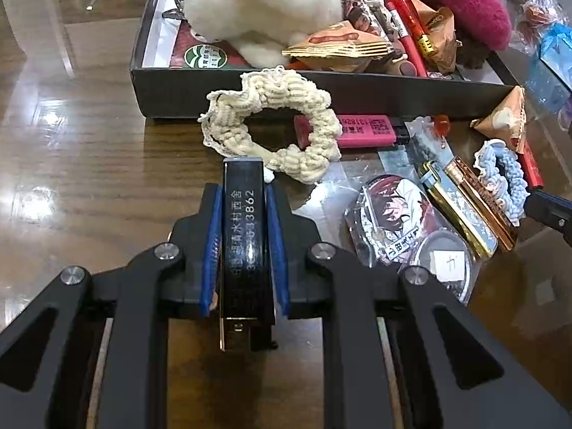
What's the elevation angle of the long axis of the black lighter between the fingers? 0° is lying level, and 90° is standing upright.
7 deg

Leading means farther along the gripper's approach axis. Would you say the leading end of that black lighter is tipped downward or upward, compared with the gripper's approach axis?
upward

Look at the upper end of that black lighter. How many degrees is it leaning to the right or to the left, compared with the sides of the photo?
to the left by 1 deg

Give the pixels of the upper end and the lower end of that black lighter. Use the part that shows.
(243,158) and (247,351)

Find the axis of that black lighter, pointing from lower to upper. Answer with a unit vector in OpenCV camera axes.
x=-0.07, y=-0.97, z=0.22

